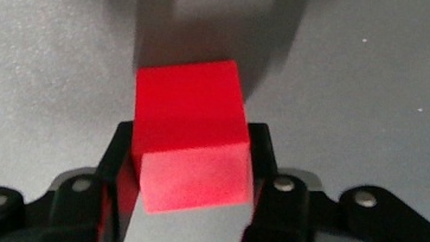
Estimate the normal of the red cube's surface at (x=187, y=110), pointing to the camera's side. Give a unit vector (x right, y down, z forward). [-0.01, -0.67, -0.74]
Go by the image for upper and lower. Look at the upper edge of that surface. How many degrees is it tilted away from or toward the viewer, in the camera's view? away by 44°
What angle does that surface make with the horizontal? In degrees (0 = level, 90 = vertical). 85°
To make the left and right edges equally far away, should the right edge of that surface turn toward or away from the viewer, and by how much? turn it away from the viewer by 4°
